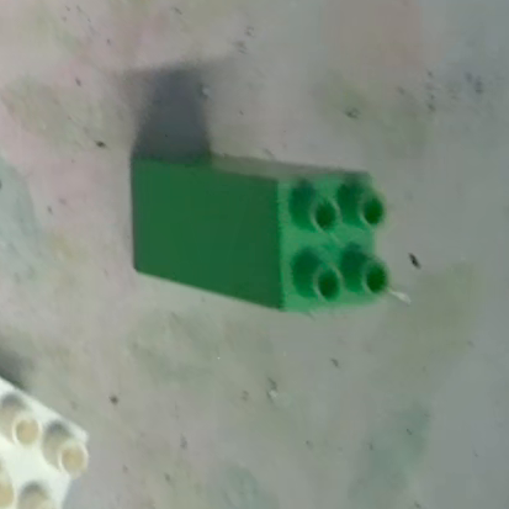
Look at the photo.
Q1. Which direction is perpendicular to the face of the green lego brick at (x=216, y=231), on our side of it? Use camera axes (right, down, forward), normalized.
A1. (-0.51, 0.07, -0.86)

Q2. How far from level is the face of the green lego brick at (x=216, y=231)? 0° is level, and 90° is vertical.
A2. 86°

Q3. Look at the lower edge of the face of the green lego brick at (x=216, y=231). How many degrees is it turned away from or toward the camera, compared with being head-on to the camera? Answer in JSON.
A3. {"direction": "away", "degrees": 4}

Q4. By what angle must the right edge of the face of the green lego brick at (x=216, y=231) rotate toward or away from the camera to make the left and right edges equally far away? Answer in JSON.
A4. {"turn": "away", "degrees": 32}

